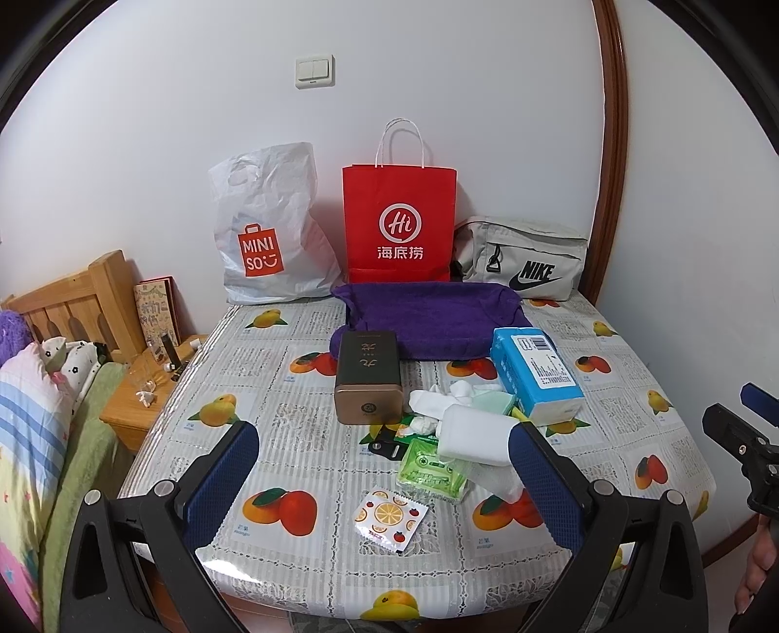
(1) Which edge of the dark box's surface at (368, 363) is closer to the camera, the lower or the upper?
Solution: The lower edge
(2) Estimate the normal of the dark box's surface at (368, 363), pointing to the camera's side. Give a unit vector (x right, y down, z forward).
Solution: x=0.02, y=-0.84, z=-0.54
